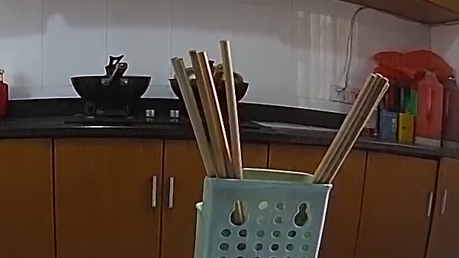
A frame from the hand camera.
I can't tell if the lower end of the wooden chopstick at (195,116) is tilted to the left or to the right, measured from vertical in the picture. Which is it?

right

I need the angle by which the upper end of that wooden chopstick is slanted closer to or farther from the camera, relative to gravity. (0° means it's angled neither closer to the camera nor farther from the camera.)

22 degrees closer

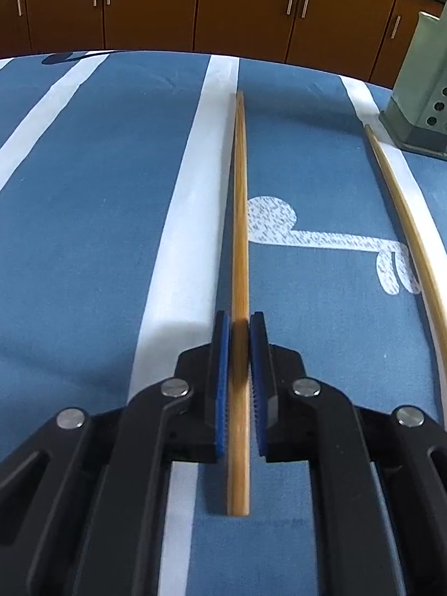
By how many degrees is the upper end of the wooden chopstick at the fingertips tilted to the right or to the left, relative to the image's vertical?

0 degrees

